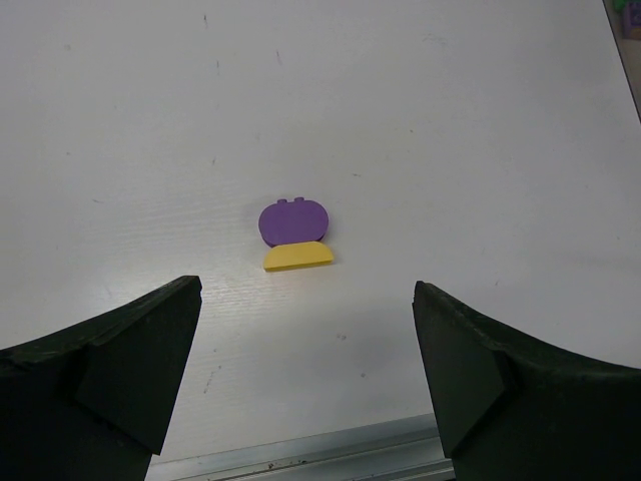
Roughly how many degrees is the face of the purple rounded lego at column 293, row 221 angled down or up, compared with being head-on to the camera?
12 deg up.
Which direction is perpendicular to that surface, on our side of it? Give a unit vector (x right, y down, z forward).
x=0.04, y=-0.16, z=-0.99
